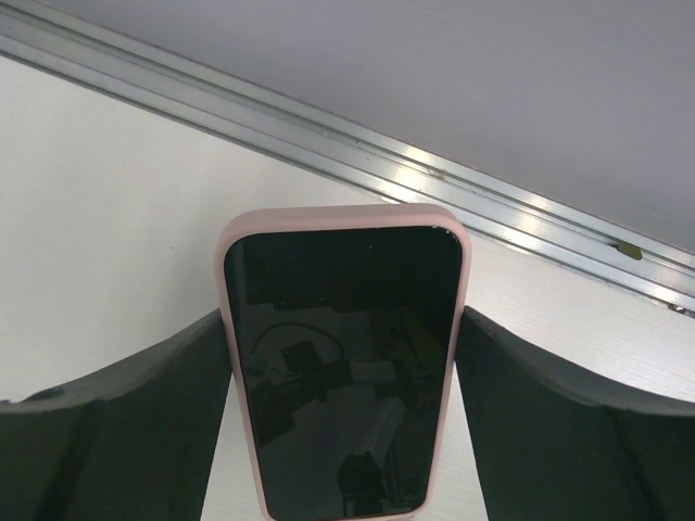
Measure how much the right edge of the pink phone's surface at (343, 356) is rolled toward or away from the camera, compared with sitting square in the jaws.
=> 5 degrees away
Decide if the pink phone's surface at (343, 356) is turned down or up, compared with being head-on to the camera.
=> down
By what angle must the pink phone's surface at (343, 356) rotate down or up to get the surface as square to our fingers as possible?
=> turn it 22 degrees down
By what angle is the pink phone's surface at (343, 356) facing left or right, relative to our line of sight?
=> 6 degrees right
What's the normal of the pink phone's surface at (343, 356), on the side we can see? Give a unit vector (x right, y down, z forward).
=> [0.08, 0.47, -0.88]
